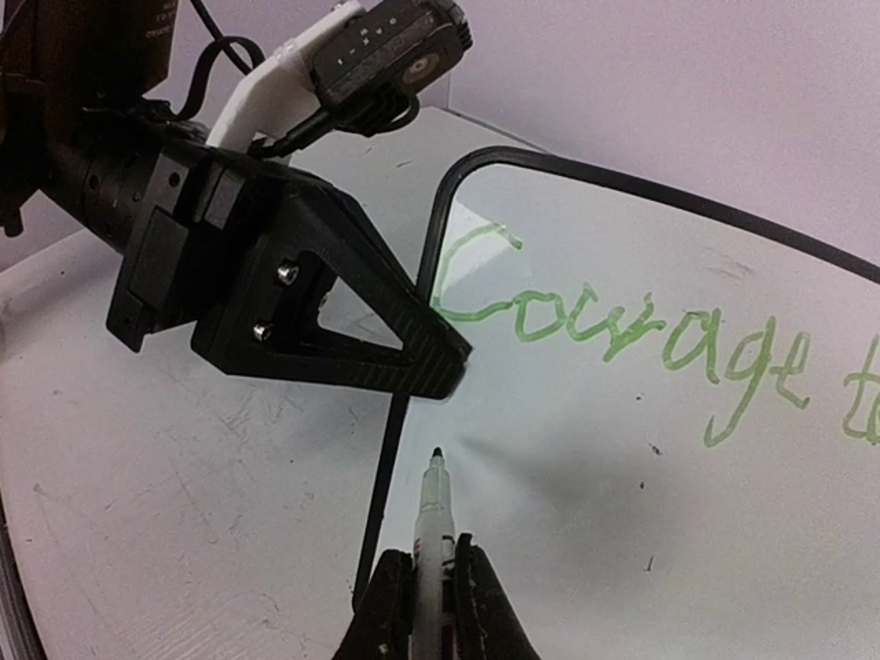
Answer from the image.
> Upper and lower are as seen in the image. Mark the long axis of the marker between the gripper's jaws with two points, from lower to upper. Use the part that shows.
(431, 659) and (436, 448)
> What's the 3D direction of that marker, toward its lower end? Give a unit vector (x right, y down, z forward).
x=0.00, y=0.22, z=-0.98
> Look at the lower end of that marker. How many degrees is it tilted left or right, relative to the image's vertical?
left by 1 degree
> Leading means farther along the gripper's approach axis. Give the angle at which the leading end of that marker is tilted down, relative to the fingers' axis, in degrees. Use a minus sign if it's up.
14
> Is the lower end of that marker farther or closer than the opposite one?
closer
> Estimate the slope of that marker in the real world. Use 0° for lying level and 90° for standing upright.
32 degrees
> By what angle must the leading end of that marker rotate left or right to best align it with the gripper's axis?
turn it left by 1 degree
